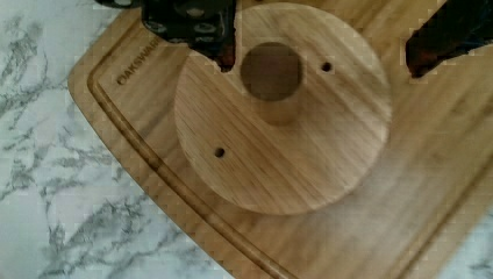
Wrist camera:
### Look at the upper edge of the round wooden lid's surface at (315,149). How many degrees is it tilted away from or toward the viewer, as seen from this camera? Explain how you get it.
Normal (right, down, forward): (-0.14, -0.16, -0.98)
Result: 8 deg away from the viewer.

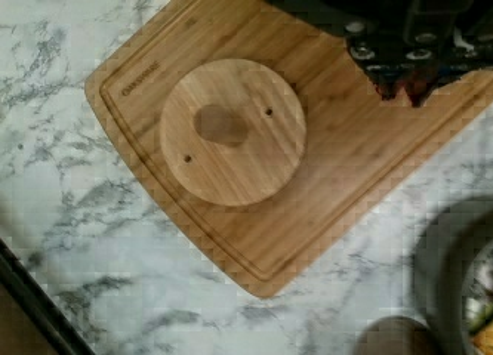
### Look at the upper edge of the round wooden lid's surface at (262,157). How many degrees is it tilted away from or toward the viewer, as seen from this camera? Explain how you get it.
Normal (right, down, forward): (-0.23, -0.03, -0.97)
Result: 4 deg away from the viewer.

